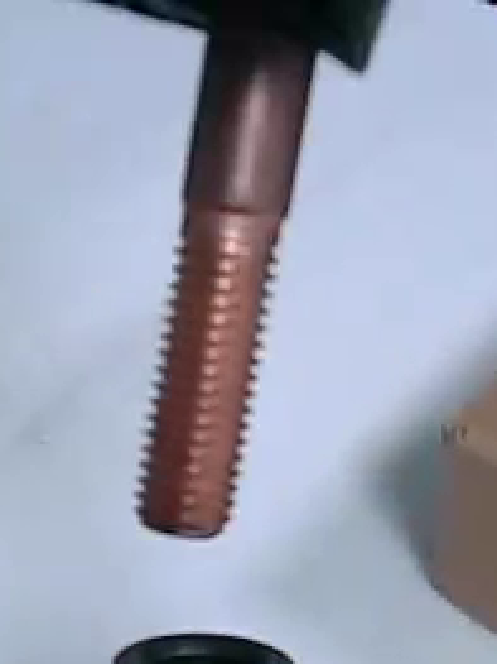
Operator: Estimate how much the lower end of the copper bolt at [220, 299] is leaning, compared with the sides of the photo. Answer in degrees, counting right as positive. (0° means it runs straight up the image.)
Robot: -10
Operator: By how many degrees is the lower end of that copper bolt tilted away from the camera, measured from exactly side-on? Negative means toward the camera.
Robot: -2
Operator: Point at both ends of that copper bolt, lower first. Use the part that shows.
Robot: [180, 536] and [264, 32]
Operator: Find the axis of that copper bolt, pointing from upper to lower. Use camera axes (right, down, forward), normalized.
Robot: x=-0.18, y=0.98, z=-0.01
